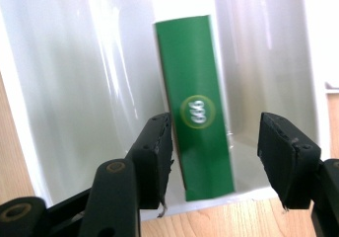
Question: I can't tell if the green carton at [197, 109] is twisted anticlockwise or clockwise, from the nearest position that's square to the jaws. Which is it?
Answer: Anticlockwise

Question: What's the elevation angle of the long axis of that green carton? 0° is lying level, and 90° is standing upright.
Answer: 2°

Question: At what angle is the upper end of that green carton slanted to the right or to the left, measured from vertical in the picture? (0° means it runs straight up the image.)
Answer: Left by 10°

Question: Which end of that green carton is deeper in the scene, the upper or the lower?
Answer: Lower

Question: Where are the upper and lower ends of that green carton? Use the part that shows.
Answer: [180, 18] and [213, 197]

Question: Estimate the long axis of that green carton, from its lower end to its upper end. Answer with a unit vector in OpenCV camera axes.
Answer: [-0.20, -0.97, -0.15]

